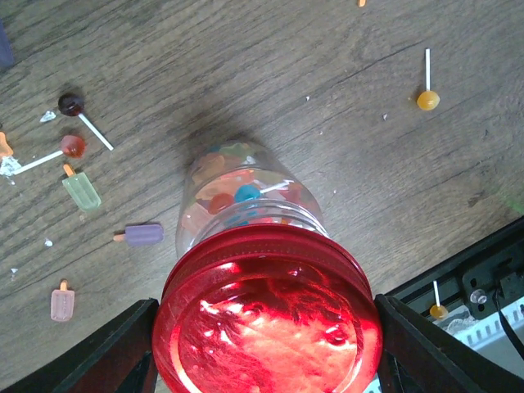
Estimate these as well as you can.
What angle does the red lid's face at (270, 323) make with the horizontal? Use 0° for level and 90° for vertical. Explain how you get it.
Normal (right, down, forward): x=0.01, y=0.25, z=-0.97
Up: x=0.17, y=0.33, z=-0.93
Result: 11°.
